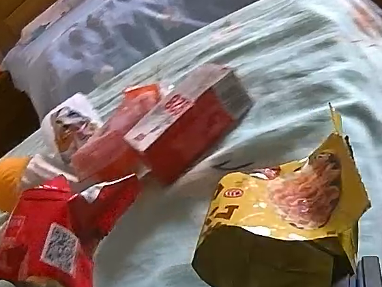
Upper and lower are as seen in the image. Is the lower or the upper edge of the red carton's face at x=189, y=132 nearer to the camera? upper
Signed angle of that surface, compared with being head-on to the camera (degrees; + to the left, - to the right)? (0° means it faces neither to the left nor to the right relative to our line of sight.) -23
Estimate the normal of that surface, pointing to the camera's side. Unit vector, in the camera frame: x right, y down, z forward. x=0.39, y=0.17, z=-0.90
